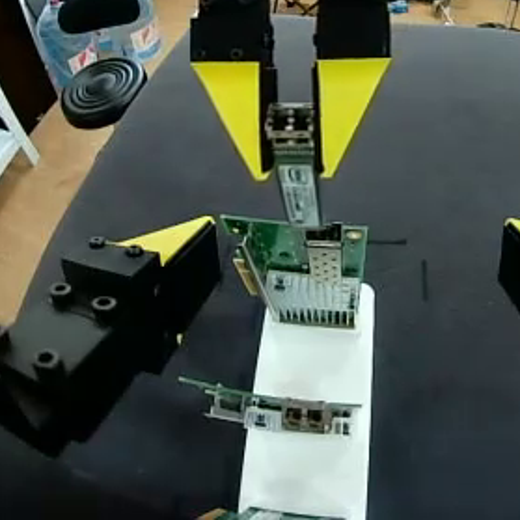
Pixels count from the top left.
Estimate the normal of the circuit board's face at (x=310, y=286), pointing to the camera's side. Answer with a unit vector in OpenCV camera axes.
x=-0.18, y=0.88, z=-0.43

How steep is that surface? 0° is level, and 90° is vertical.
89°

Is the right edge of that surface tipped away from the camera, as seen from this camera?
Nope

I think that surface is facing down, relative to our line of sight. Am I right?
Yep

